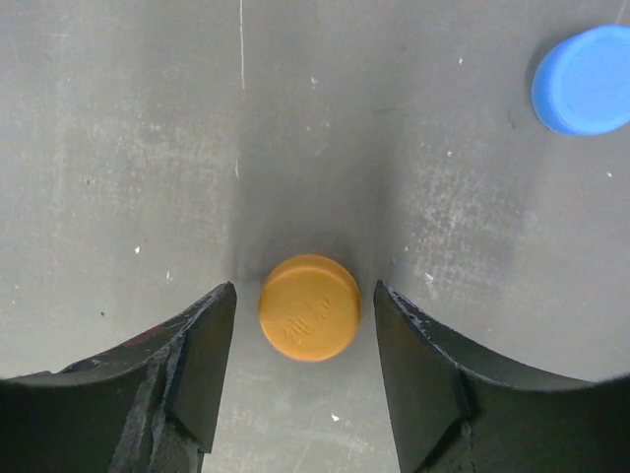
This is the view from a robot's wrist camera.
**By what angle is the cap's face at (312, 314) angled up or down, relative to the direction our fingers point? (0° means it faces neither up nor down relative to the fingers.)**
37° up.

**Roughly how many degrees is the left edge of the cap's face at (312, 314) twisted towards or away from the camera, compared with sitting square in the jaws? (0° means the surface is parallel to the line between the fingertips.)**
2° away.

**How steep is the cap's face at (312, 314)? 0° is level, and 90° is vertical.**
3°.

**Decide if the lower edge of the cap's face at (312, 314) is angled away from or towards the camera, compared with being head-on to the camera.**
Away.

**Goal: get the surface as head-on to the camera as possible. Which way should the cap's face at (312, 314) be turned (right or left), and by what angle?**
Turn it 2° right.

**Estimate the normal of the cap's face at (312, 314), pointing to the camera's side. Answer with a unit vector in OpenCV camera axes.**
(-0.03, 0.21, -0.98)

